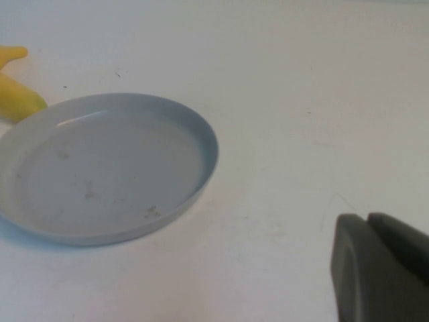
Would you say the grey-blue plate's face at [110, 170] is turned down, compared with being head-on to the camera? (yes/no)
no
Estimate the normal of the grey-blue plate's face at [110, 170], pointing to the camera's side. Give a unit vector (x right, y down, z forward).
x=0.07, y=-0.74, z=-0.66
